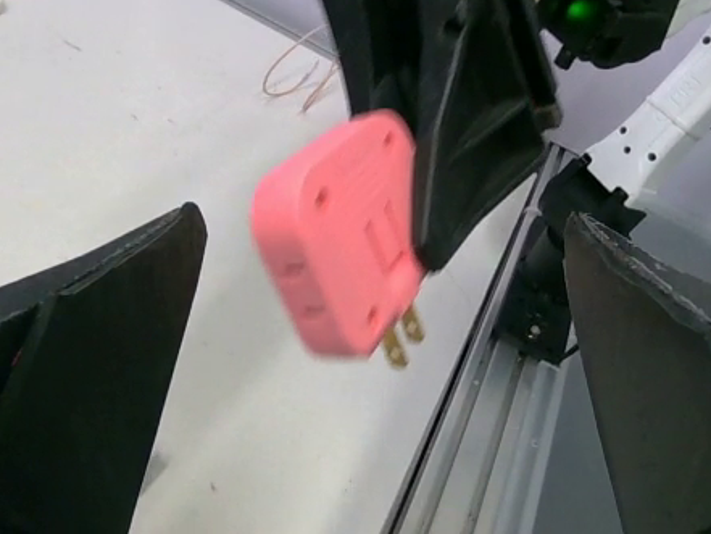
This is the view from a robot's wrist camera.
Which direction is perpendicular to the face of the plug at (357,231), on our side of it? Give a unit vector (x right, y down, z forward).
x=0.79, y=-0.07, z=-0.60
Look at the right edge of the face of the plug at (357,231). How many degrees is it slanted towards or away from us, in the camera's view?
Away by 53°.
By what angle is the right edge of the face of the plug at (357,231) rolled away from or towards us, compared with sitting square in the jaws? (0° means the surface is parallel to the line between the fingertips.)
Away by 57°.
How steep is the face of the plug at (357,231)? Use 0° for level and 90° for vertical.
46°.
